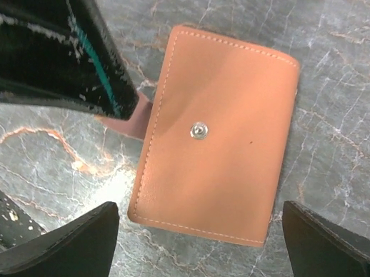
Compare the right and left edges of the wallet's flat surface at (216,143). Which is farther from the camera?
Right
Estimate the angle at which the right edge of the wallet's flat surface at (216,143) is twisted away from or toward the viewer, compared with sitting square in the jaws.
10° away
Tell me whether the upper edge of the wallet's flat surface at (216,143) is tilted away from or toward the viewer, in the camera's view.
Away
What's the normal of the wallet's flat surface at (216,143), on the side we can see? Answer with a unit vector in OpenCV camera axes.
[0.11, -0.17, -0.98]
